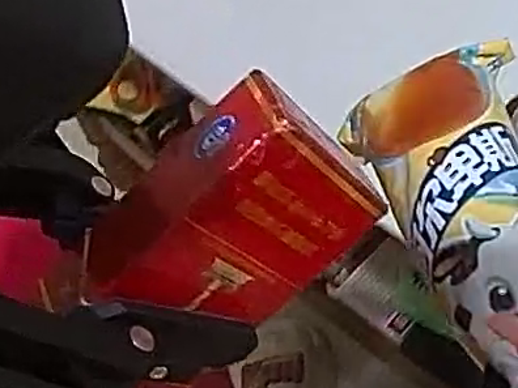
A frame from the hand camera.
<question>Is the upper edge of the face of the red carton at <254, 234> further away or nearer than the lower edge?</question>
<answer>Nearer.</answer>
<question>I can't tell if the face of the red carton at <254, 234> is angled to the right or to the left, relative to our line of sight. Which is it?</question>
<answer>Right.</answer>
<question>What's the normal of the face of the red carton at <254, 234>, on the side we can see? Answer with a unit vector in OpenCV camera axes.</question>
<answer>(0.36, 0.61, -0.70)</answer>
